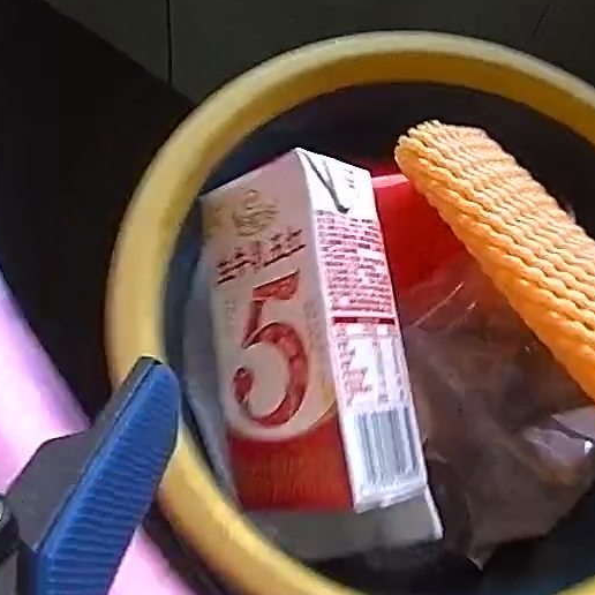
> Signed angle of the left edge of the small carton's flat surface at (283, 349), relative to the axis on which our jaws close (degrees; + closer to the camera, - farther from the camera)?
-28
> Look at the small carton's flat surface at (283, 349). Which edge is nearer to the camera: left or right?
right
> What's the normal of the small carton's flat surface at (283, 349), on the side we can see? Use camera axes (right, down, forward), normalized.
(-0.58, -0.16, -0.80)
